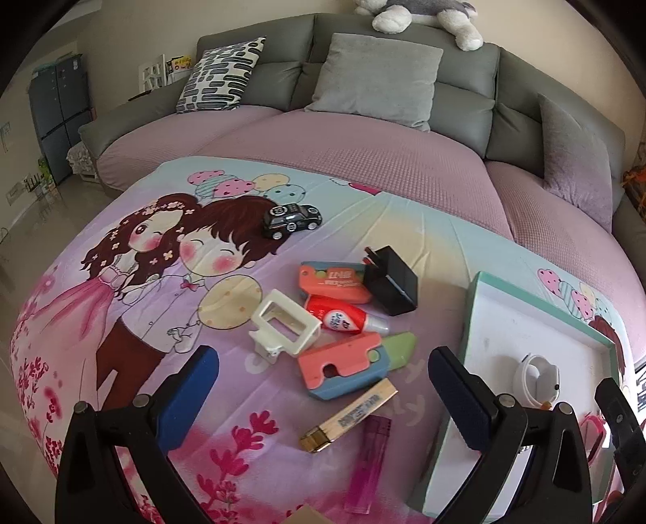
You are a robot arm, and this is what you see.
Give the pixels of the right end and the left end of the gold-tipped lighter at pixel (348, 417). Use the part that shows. (392, 383) and (303, 448)
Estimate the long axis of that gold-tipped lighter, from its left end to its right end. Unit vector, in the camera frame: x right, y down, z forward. (0.80, -0.41, 0.43)
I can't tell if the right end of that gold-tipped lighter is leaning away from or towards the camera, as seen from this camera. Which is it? Away from the camera
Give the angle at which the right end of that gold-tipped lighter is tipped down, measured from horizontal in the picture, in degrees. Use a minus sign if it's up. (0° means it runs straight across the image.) -37
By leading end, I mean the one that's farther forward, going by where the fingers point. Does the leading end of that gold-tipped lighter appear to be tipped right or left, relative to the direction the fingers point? Right
